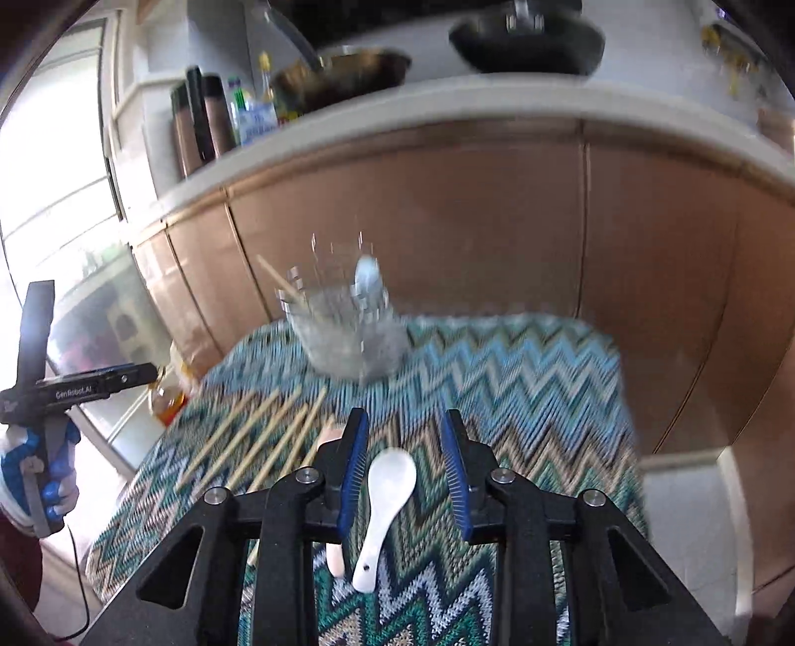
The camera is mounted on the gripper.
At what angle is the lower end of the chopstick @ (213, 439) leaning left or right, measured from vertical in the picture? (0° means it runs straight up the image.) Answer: 38° left
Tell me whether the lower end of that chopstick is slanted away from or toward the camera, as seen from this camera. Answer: toward
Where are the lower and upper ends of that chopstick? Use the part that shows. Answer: (176, 489) and (253, 390)
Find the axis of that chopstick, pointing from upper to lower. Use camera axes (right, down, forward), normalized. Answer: (-0.33, 0.55, -0.77)
